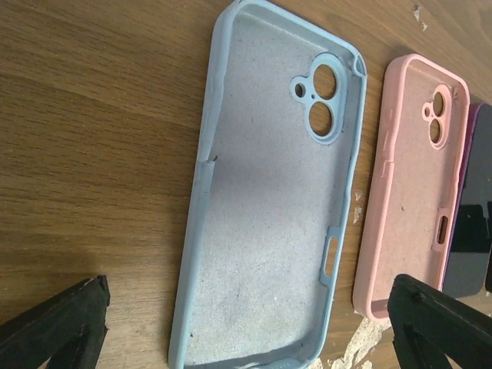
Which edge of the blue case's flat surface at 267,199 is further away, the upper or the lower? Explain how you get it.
Normal (right, down, forward): [0.52, 0.09, -0.85]
Result: The lower edge
